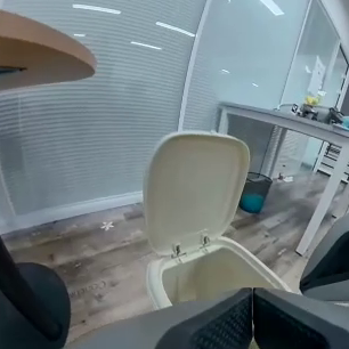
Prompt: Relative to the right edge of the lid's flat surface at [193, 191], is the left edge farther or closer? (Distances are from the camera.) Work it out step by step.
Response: Normal (right, down, forward): x=0.35, y=0.39, z=-0.86
Result: closer

